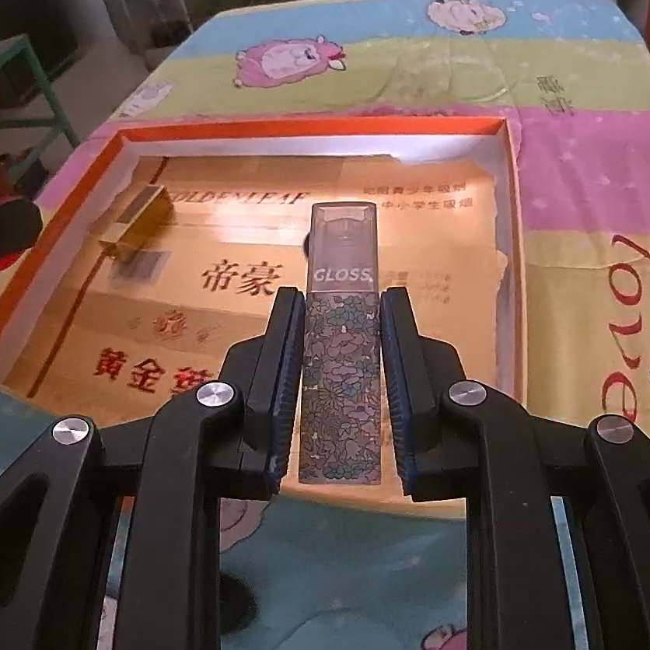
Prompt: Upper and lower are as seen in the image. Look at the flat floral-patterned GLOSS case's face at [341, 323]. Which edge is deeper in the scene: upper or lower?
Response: Upper.

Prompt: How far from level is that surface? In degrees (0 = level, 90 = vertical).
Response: 10 degrees.

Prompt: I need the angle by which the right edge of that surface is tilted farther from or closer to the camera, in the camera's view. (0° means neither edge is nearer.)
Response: Closer by 5 degrees.

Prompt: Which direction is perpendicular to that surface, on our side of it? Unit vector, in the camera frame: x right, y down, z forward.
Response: (-0.11, -0.38, -0.92)

